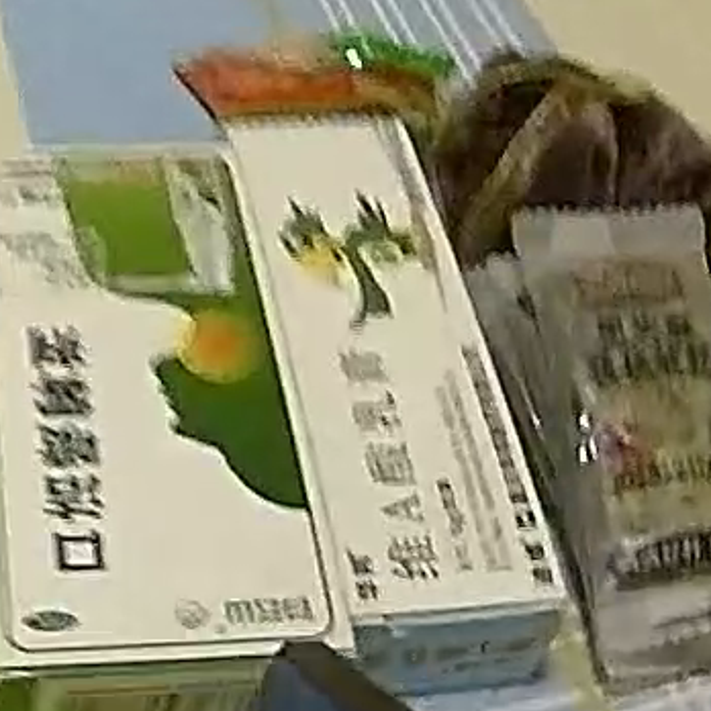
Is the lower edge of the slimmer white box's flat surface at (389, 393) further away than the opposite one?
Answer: No
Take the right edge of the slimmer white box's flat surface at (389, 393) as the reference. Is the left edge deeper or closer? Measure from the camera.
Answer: Closer
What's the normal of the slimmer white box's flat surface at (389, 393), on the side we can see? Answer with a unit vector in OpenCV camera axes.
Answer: [0.21, -0.66, -0.72]
